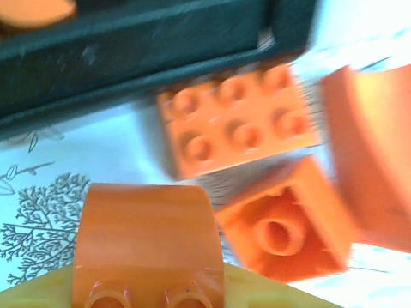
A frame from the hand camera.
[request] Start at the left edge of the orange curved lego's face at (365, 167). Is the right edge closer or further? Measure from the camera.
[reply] Closer
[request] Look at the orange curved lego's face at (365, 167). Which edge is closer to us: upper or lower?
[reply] The upper edge
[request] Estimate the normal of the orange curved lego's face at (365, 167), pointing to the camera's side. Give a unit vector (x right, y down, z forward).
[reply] (-0.96, 0.09, -0.27)
